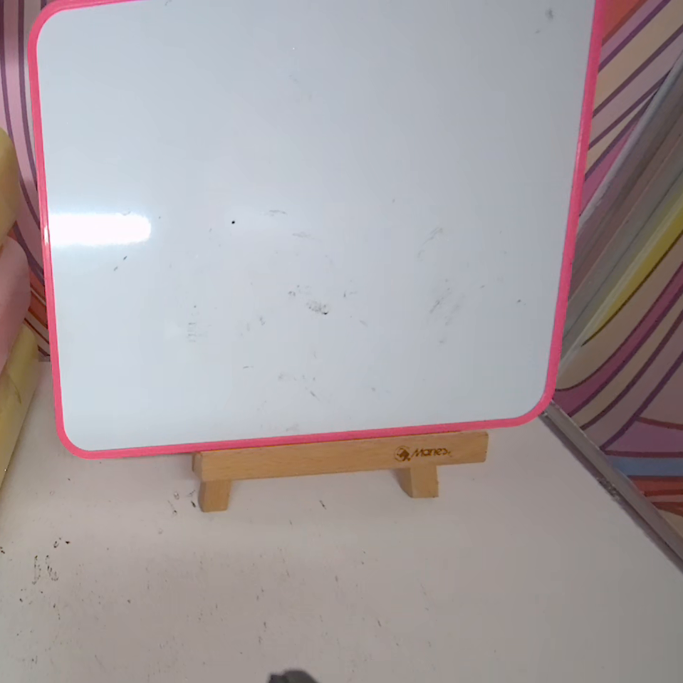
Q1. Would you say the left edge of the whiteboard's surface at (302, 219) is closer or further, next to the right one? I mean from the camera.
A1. Closer.

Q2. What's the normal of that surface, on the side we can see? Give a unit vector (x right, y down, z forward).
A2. [0.49, 0.08, -0.87]

